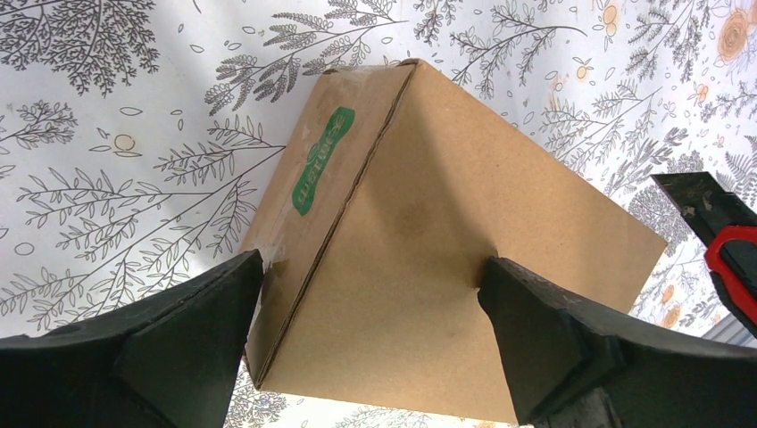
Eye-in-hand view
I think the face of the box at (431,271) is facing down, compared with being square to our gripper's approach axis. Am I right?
nope

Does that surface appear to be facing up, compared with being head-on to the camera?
nope

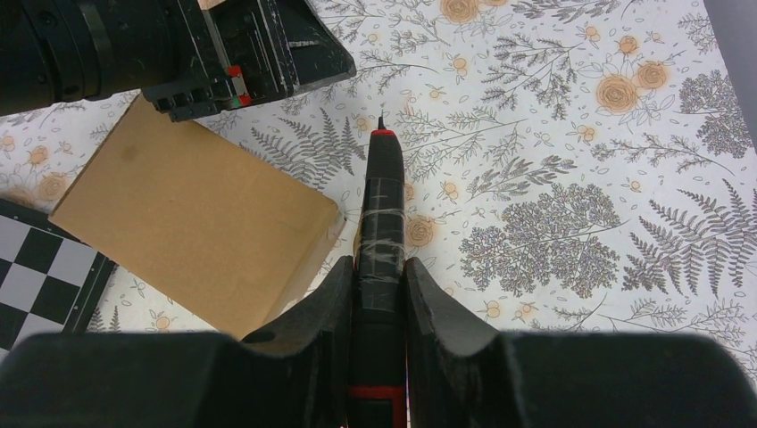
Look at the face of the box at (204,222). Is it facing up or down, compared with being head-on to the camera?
up

